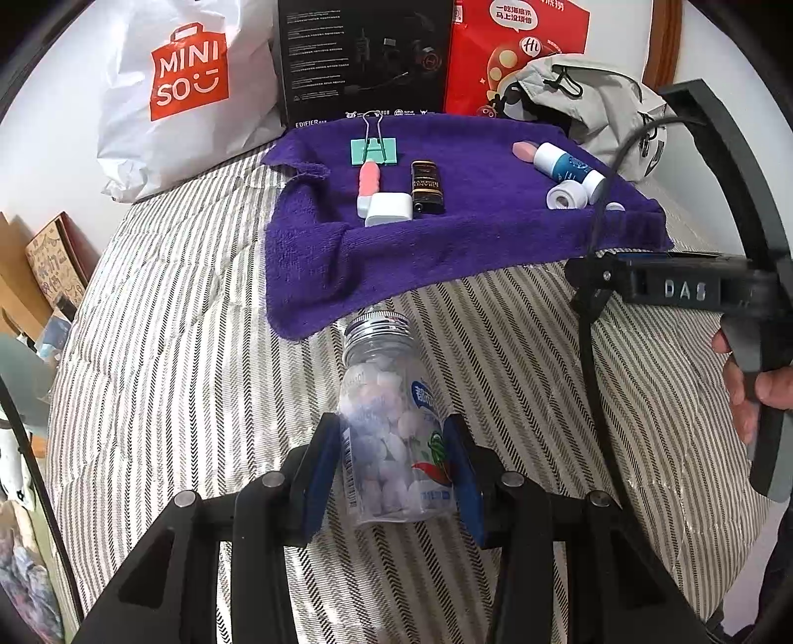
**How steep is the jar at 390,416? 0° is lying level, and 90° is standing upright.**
8°

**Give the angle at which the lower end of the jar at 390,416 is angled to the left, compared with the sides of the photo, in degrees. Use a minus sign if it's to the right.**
-8

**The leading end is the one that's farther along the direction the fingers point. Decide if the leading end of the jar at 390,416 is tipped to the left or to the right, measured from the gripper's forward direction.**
left

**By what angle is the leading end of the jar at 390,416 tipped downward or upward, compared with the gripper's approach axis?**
35° up

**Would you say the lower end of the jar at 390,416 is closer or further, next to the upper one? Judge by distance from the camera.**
closer

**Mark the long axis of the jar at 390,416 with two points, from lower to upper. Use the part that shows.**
406,523 and 375,308

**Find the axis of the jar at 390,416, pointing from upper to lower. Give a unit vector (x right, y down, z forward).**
[0.14, 0.72, -0.68]

